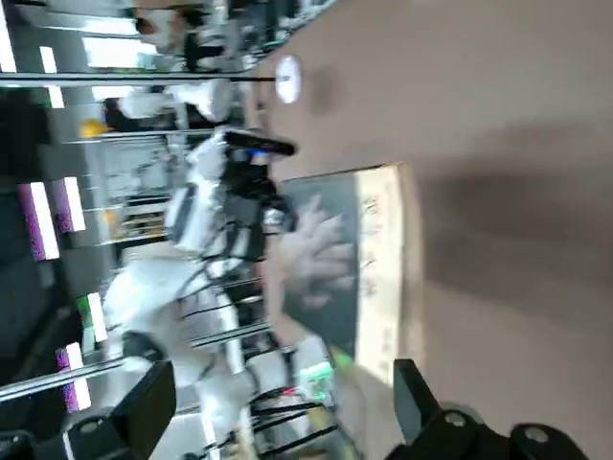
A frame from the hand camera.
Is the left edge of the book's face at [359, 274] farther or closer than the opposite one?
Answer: Farther
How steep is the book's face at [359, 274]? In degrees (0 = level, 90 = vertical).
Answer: 6°
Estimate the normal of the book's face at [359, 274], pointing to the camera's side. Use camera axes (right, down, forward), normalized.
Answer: (-0.90, 0.05, -0.43)
